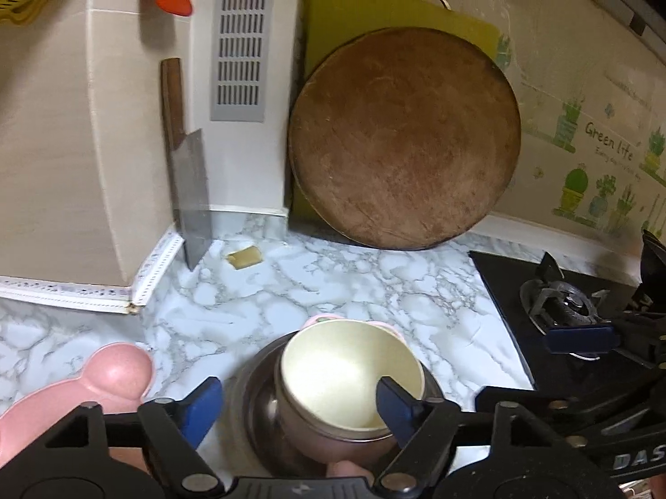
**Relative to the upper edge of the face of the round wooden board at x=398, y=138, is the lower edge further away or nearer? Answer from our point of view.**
Further away.

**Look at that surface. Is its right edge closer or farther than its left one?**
Farther.

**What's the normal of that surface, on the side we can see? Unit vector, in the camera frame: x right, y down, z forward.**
[0.12, 0.58, -0.81]

